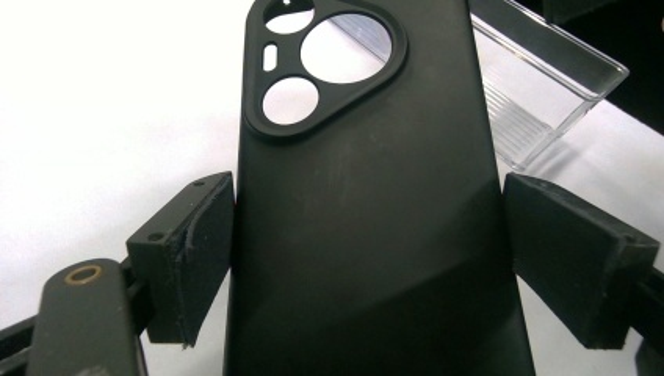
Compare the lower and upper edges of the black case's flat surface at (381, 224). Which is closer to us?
the lower edge
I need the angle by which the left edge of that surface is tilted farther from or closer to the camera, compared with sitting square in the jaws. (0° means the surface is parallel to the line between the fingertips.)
5° farther from the camera
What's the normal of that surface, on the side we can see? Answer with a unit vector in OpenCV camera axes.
x=-0.09, y=-0.27, z=-0.96
